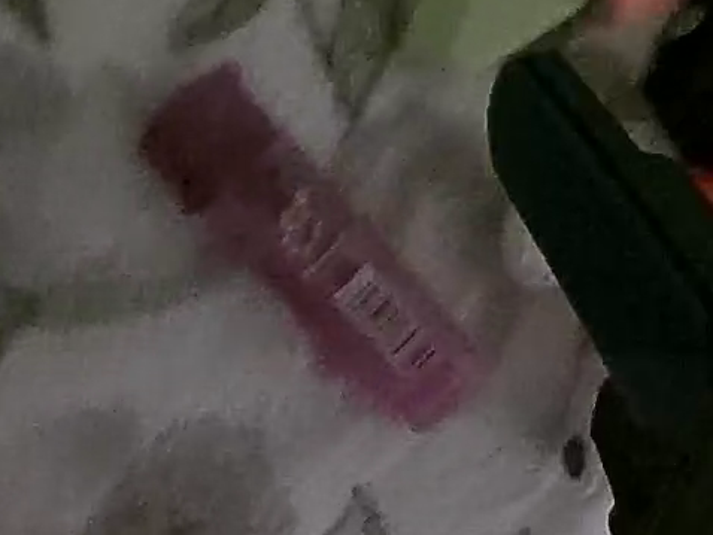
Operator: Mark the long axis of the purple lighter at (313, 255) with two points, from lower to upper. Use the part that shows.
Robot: (458, 407) and (171, 95)
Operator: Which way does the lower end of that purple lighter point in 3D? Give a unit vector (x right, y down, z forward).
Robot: x=0.59, y=0.67, z=0.46
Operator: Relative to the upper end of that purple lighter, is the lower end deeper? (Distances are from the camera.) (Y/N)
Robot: Y
